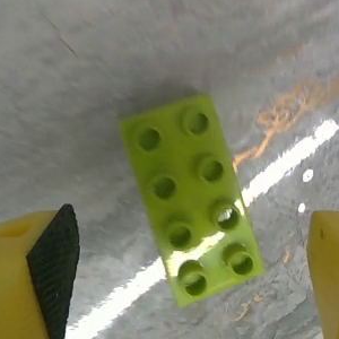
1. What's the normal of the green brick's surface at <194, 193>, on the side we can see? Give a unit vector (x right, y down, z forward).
[0.18, 0.16, -0.97]
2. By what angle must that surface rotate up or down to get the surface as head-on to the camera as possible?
turn it 12° up
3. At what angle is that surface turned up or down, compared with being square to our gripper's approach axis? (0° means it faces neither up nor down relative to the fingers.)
29° up
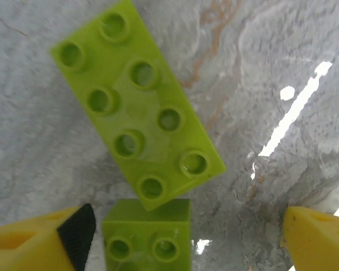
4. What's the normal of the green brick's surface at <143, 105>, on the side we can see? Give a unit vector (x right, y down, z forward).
[-0.11, 0.13, -0.99]
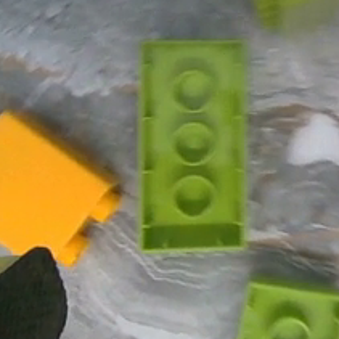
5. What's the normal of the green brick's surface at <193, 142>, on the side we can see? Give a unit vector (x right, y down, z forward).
[-0.18, 0.10, -0.98]
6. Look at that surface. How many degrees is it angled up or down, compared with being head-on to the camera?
4° down
